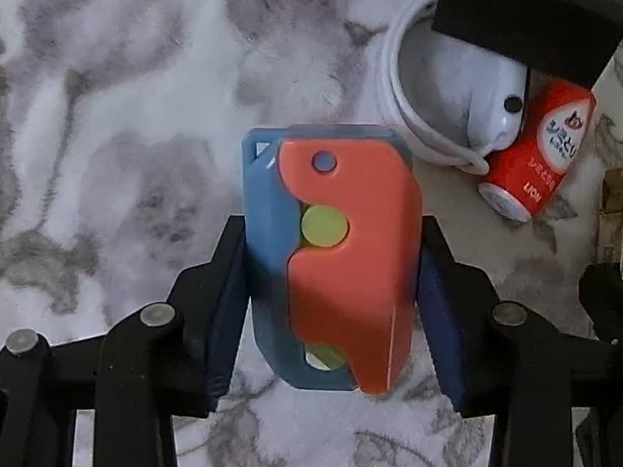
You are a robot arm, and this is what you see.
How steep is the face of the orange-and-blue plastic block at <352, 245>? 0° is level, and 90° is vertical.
20°

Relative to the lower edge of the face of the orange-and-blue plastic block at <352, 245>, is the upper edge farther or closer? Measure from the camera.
Closer

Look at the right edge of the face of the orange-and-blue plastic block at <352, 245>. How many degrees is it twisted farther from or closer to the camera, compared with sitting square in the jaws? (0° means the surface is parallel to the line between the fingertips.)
9° closer

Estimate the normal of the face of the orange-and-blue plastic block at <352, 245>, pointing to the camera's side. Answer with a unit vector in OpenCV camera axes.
(-0.18, 0.34, -0.92)

